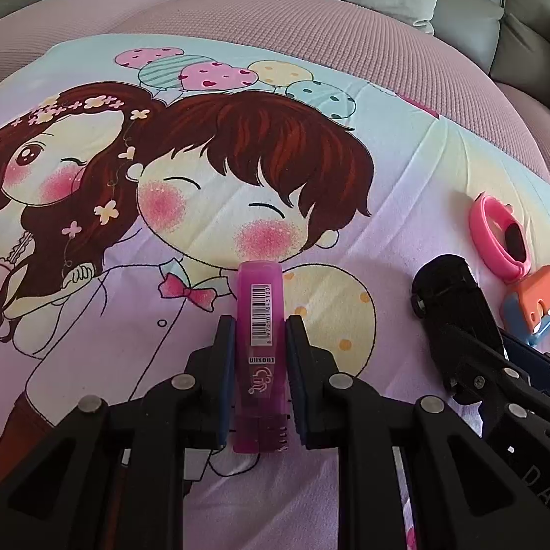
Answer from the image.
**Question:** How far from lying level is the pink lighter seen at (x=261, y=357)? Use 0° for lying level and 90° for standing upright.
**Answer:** 3°.

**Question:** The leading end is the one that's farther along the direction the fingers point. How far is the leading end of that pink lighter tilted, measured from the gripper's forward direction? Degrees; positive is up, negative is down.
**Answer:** 49

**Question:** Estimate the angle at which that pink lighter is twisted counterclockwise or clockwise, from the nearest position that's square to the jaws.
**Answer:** 1° counterclockwise.

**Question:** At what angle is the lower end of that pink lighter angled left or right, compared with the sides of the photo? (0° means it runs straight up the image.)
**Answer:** 1° right.

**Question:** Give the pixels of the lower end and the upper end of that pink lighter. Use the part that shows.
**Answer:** (x=262, y=453) and (x=260, y=261)

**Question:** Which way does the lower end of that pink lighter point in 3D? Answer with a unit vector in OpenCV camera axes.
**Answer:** x=0.03, y=0.93, z=-0.36

